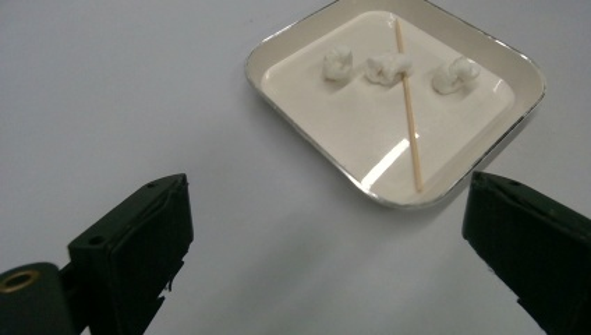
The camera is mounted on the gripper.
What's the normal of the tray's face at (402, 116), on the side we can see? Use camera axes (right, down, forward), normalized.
x=-0.02, y=-0.48, z=-0.88
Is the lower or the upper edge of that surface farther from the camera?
upper
